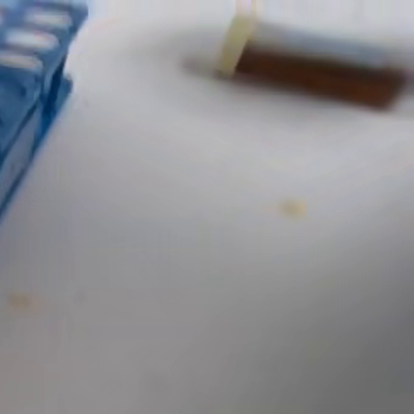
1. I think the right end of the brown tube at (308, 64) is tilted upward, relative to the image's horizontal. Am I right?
No
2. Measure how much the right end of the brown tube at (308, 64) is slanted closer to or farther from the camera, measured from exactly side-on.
Farther from the camera by 10°
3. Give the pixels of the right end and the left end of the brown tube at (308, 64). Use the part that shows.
(405, 86) and (221, 44)
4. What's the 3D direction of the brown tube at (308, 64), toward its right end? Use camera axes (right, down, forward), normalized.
(0.93, 0.34, 0.13)
